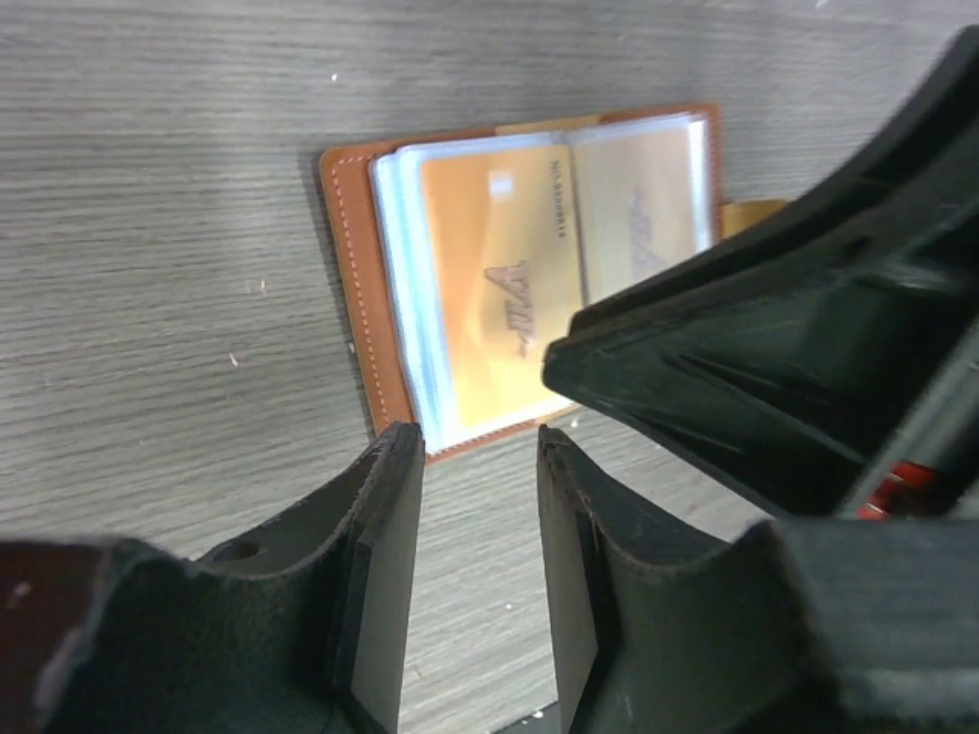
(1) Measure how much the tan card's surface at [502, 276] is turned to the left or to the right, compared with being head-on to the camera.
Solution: right by 29 degrees
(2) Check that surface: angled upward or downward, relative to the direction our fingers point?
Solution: up
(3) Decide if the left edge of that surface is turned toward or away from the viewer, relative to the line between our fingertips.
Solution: toward
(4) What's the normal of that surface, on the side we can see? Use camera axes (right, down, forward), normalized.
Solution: (0.47, 0.21, -0.86)
